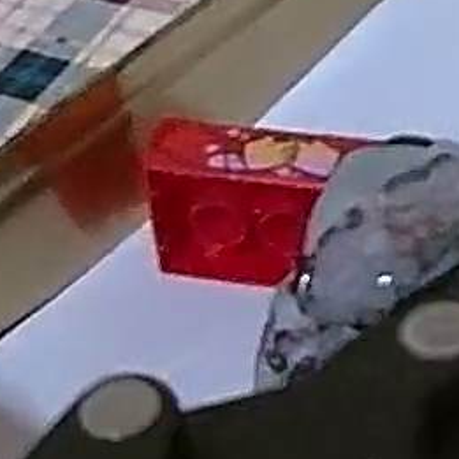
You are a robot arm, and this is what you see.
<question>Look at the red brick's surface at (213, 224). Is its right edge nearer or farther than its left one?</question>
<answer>nearer</answer>
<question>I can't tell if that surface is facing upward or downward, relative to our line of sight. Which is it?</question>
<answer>down</answer>
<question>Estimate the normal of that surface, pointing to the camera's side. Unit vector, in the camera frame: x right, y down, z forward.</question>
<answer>[-0.26, 0.62, -0.74]</answer>
